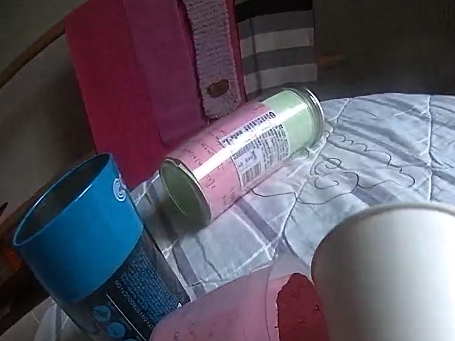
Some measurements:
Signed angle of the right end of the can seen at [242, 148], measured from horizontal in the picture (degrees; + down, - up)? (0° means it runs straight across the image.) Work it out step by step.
Ends: right [318, 100]; left [172, 204]
Result: -35
